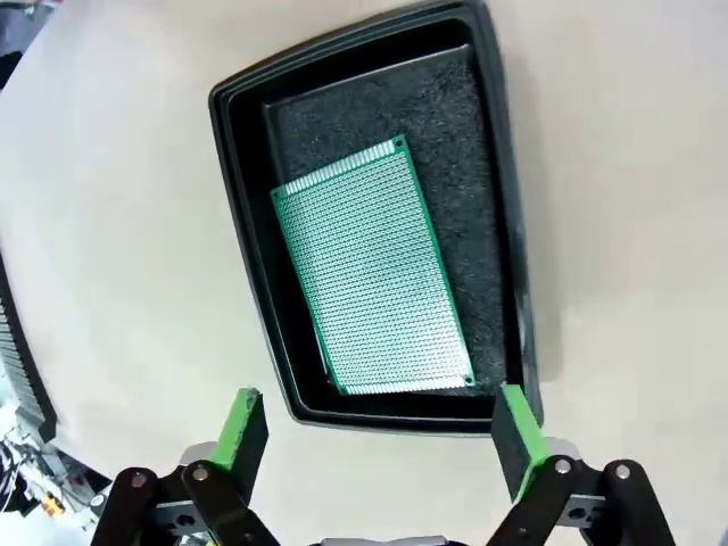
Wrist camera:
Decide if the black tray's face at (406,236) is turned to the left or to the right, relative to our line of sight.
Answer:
Left.
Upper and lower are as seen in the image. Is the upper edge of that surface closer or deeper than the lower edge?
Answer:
Closer.
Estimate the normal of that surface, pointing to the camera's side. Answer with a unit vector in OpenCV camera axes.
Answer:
(-0.40, 0.25, -0.88)
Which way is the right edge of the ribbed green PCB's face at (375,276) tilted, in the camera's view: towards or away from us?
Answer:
Towards.
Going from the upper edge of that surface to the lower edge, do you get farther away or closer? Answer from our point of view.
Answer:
Farther away.
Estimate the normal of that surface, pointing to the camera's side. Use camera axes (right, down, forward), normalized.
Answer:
(-0.41, 0.27, -0.87)
